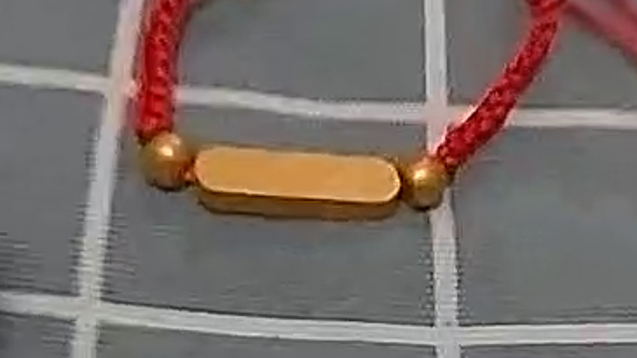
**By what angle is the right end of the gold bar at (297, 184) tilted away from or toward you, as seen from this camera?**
0°

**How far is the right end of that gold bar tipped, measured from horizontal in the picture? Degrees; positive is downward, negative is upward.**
4

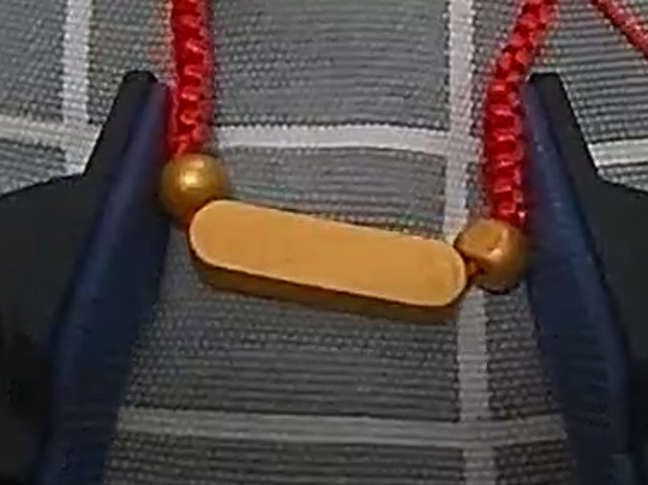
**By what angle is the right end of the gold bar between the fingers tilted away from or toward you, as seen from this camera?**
toward by 3°

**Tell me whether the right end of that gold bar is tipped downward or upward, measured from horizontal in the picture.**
down

